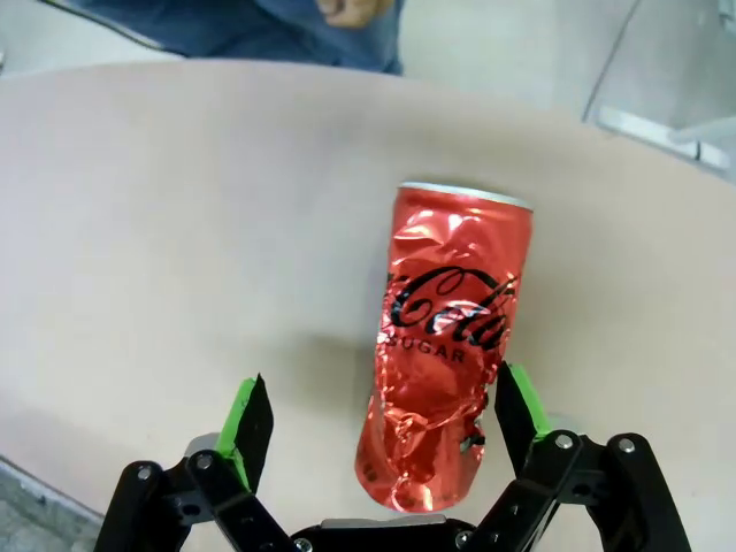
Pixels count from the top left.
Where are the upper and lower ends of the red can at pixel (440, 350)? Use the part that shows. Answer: (465, 188) and (407, 511)
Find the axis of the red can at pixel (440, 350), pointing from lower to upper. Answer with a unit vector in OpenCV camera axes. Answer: x=0.11, y=-0.97, z=-0.21
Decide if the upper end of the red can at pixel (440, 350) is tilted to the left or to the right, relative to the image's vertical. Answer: to the right
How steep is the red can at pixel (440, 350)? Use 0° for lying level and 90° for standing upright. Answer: 3 deg
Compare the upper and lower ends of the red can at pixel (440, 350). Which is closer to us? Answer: the upper end
